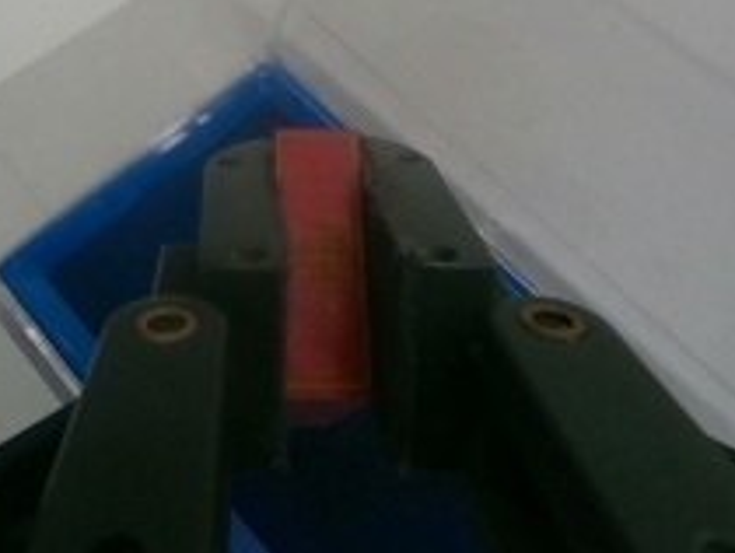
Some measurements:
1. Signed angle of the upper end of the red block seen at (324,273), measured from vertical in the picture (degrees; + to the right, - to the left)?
-3
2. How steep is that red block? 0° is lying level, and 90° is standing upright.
3 degrees.
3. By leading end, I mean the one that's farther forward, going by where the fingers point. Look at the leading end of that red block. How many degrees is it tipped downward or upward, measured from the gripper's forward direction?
42 degrees upward.
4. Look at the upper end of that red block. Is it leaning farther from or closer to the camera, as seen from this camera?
Farther from the camera.
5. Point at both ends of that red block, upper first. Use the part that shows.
(316,130) and (332,425)
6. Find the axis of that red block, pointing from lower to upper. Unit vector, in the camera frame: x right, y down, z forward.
(-0.07, -0.93, 0.37)
